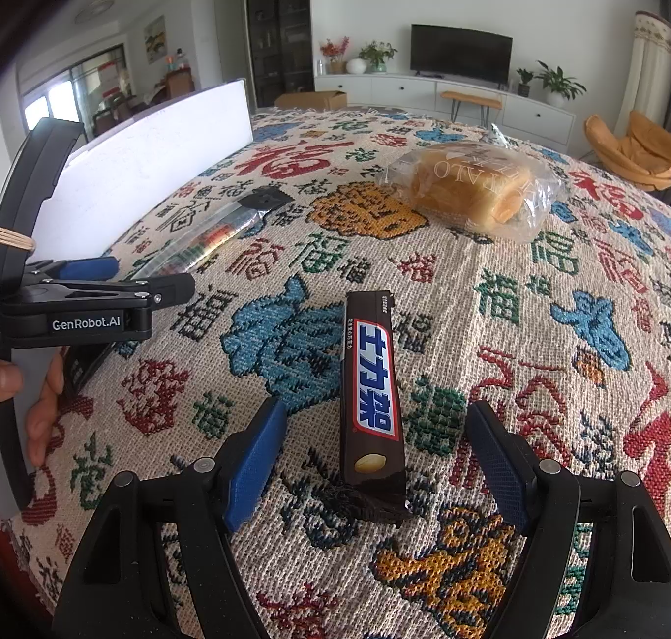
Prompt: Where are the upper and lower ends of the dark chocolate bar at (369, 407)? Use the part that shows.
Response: (364, 291) and (375, 523)

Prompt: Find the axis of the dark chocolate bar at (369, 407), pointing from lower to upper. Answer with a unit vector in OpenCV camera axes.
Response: x=0.03, y=-0.77, z=0.64

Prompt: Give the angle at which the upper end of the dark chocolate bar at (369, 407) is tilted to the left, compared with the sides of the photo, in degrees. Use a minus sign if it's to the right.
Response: 3

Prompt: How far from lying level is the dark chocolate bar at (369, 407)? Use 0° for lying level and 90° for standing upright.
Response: 1 degree

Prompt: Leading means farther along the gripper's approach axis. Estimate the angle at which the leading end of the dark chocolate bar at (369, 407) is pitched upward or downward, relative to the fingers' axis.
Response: Up by 36 degrees

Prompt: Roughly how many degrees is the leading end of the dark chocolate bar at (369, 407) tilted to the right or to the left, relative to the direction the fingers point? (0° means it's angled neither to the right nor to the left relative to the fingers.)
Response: Left by 4 degrees

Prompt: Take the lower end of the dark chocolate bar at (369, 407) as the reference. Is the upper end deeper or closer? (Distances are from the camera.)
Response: Deeper

